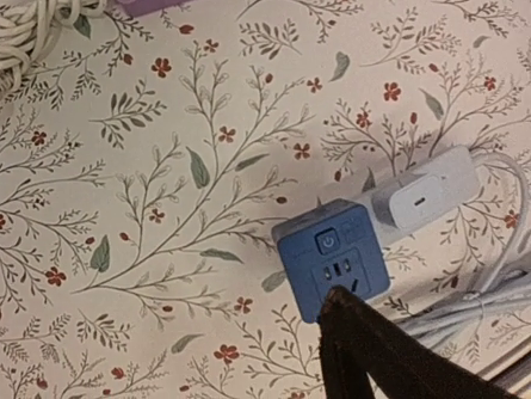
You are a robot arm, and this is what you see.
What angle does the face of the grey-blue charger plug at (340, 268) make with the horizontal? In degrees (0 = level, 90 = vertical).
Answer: 0 degrees
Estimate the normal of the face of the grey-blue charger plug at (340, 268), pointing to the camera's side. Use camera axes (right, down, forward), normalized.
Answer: (0.05, 0.05, -1.00)
